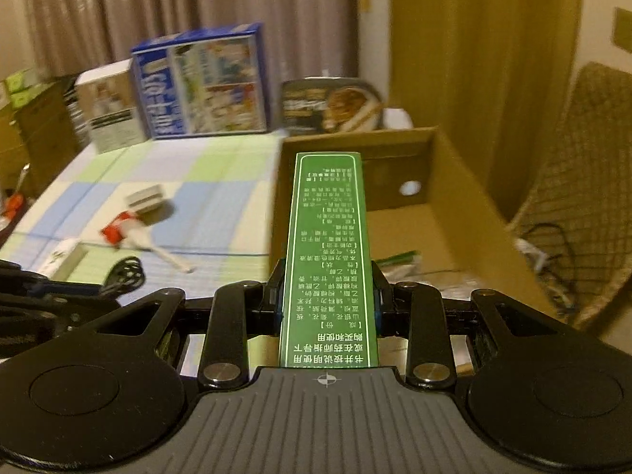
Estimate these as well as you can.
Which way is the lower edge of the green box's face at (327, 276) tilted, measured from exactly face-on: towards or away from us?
towards us
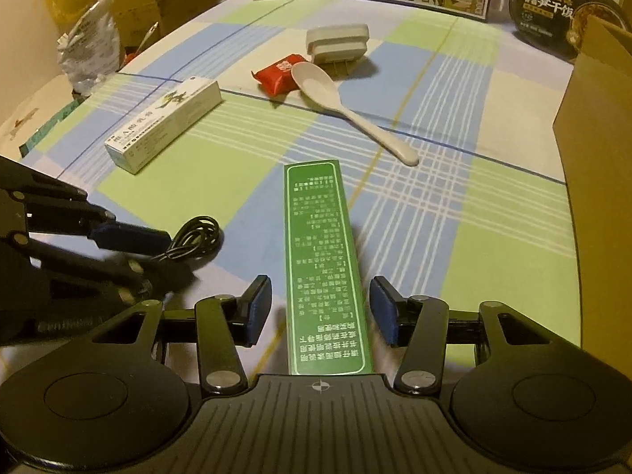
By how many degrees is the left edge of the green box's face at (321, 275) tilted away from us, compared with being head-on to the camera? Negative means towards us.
6
